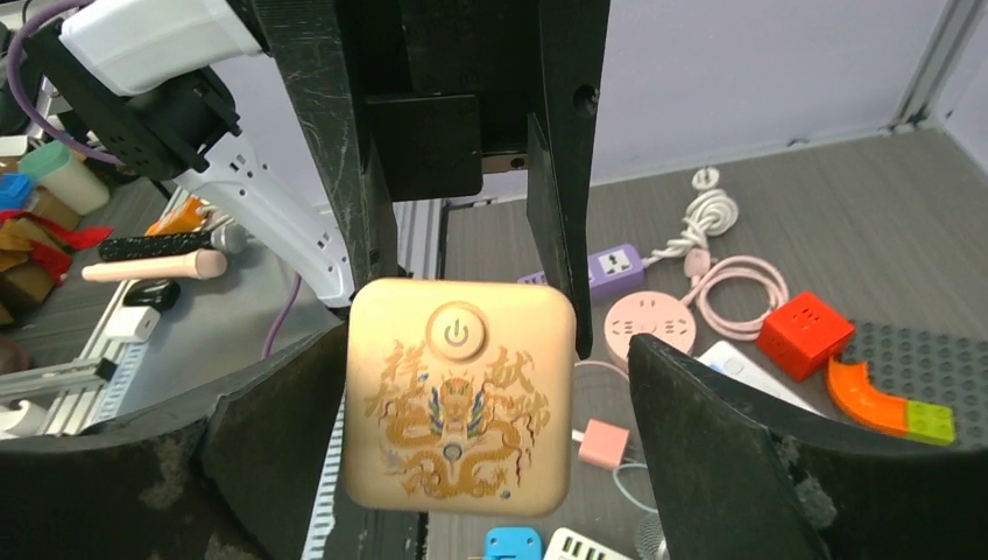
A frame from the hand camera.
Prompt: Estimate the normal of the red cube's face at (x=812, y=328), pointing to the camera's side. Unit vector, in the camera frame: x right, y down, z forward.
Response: (-0.23, -0.60, -0.77)

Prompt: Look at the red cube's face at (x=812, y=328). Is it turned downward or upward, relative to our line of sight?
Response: upward

